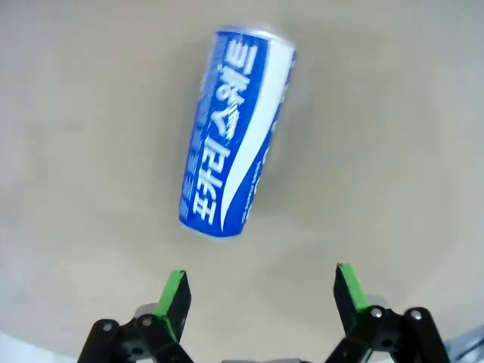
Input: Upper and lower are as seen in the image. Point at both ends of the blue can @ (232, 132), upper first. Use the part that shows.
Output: (257, 29) and (209, 235)
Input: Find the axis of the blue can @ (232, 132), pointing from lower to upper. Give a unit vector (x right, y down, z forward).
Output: [0.23, -0.90, -0.37]
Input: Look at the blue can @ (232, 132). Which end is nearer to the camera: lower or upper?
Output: Upper
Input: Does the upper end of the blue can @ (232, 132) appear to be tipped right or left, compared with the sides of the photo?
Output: Right
